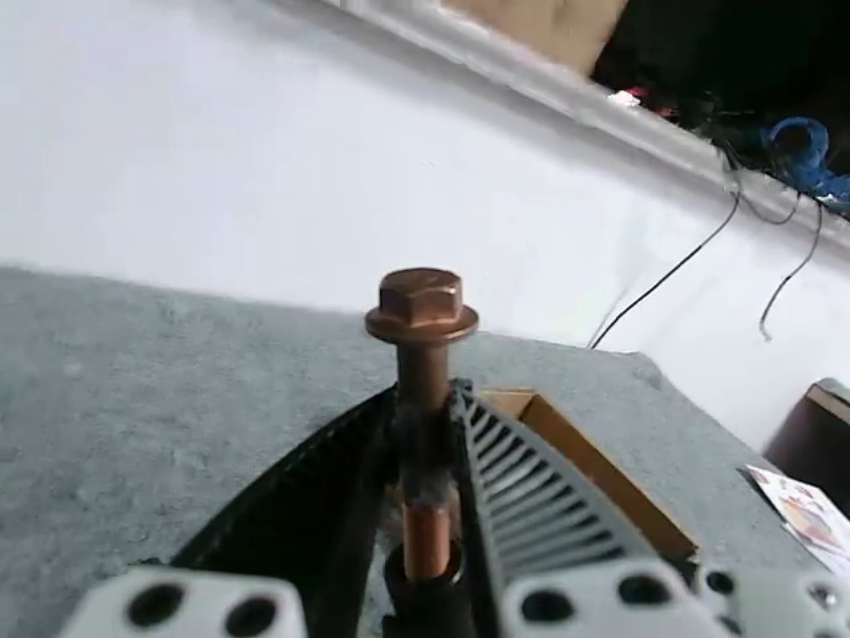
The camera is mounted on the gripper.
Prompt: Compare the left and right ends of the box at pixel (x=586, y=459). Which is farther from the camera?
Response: Left

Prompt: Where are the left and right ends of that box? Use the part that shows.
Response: (x=496, y=375) and (x=690, y=555)

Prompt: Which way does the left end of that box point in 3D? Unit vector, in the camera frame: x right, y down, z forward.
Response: x=-0.57, y=-0.54, z=0.62

